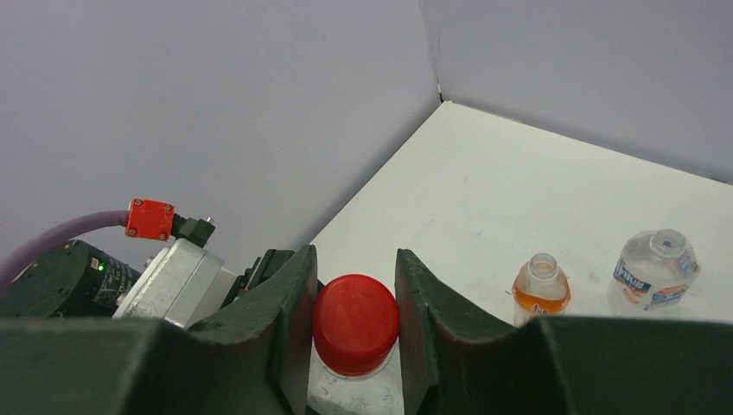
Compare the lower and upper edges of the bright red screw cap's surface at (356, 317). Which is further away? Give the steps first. Normal (right, down, forward): x=0.05, y=-0.58, z=-0.81
Result: Upper.
